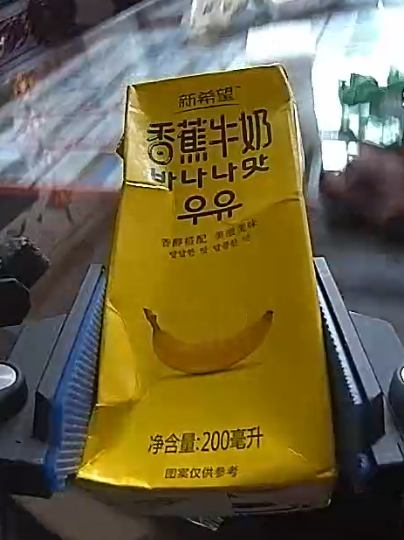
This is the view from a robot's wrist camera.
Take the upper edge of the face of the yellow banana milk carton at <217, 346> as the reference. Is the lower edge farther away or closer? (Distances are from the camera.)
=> closer
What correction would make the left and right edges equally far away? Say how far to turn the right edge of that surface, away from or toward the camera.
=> turn it away from the camera by 14 degrees
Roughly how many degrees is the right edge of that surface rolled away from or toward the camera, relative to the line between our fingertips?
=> toward by 15 degrees
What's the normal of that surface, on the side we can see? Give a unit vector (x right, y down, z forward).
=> x=-0.25, y=-0.54, z=-0.81
